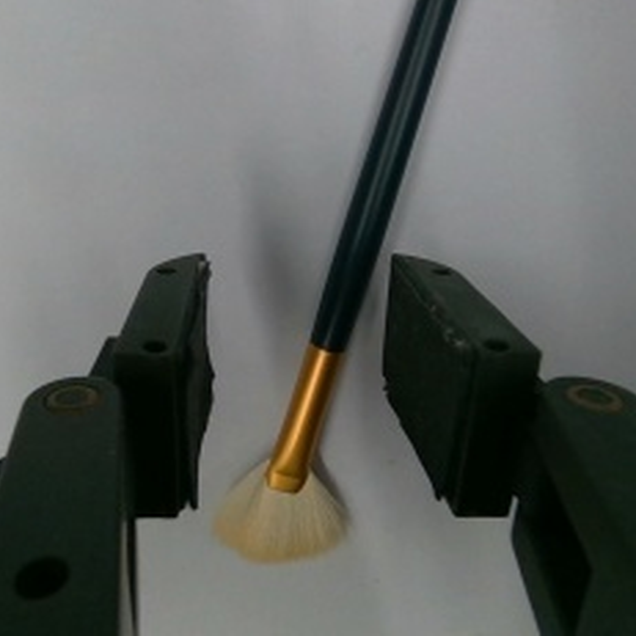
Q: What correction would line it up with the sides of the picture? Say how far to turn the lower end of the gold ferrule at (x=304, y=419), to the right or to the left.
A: turn it to the right by 17°
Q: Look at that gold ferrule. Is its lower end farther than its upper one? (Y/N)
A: Y
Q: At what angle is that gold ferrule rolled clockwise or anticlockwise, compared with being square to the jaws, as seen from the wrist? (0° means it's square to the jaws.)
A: clockwise by 14°
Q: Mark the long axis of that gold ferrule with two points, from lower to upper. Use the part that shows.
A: (x=282, y=491) and (x=326, y=349)
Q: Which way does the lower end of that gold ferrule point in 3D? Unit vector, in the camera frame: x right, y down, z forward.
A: (-0.27, 0.91, 0.33)
